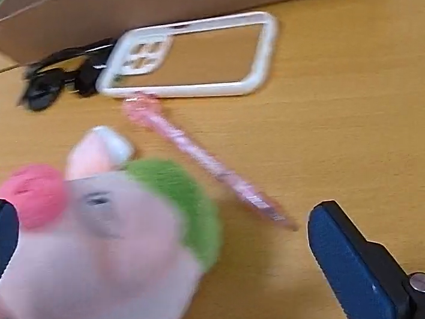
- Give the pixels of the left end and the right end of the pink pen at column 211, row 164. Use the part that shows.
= column 127, row 97 and column 296, row 230
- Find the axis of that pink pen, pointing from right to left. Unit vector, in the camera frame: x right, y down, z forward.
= (-0.64, -0.50, 0.58)
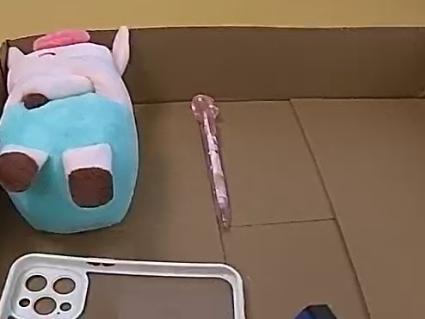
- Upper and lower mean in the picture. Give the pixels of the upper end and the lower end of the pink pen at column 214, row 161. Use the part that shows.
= column 202, row 93 and column 226, row 229
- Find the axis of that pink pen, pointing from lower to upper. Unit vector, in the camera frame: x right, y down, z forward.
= (-0.12, -0.66, 0.74)
